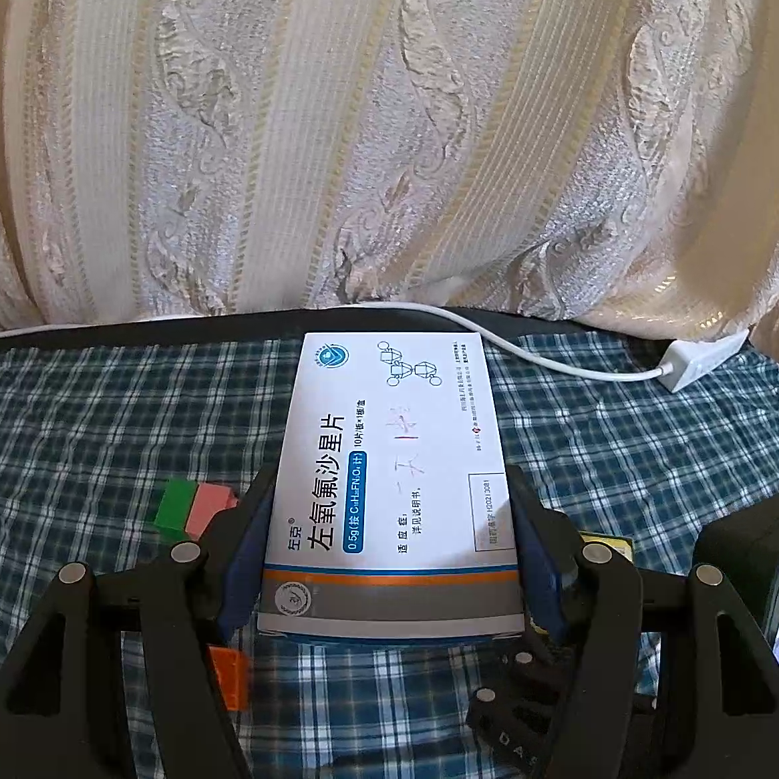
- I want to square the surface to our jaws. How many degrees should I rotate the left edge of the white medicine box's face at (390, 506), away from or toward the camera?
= turn it away from the camera by 3 deg
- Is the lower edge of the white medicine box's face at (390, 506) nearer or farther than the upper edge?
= nearer
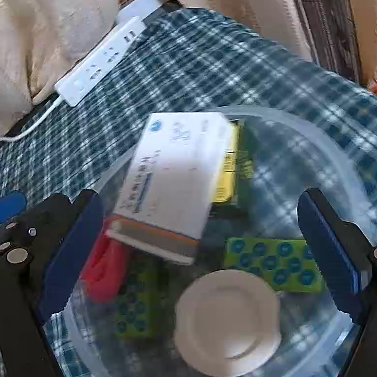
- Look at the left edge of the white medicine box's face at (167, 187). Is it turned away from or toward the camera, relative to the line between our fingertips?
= away
